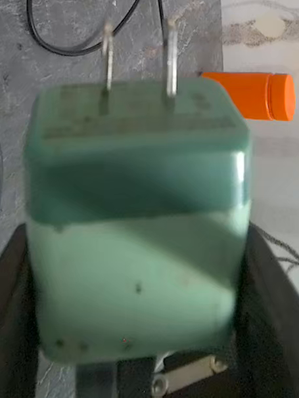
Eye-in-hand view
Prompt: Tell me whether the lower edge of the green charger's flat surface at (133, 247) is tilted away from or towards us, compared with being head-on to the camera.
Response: away from us

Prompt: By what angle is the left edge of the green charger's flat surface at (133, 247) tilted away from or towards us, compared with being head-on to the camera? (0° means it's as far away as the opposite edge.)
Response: 5 deg towards us

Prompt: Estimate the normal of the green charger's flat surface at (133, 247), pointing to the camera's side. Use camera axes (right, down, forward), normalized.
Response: (0.10, 0.57, -0.82)

